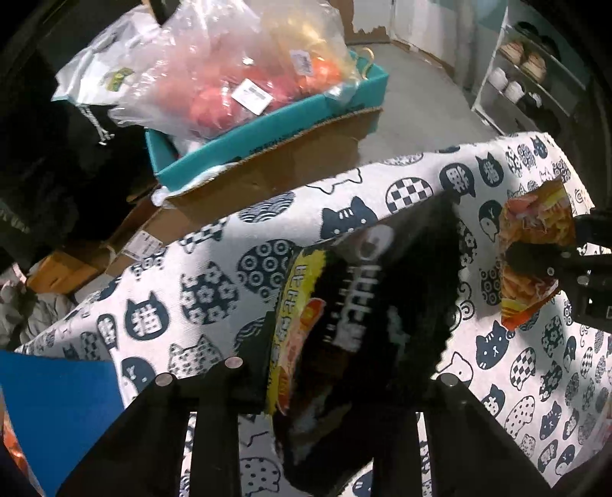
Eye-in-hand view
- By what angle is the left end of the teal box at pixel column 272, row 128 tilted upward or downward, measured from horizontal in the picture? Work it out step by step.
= Ends: left column 161, row 187; right column 393, row 93
Result: down by 22 deg
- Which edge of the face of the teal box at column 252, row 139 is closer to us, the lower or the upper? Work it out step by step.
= Normal (right, down, forward): (0.49, 0.80, -0.34)
Result: upper
